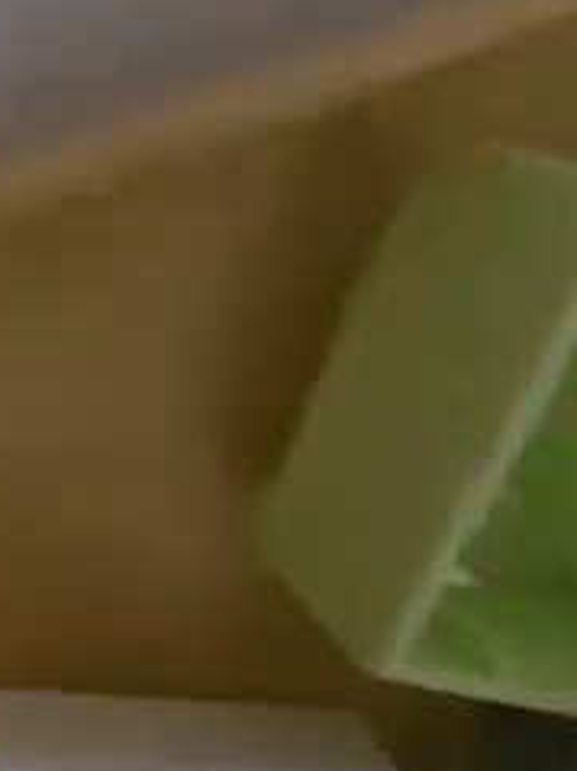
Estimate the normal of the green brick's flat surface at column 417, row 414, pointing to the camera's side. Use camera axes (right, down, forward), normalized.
(-0.82, -0.24, -0.53)
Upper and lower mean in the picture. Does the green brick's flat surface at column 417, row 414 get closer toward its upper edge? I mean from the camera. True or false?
false
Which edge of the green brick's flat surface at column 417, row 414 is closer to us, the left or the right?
right
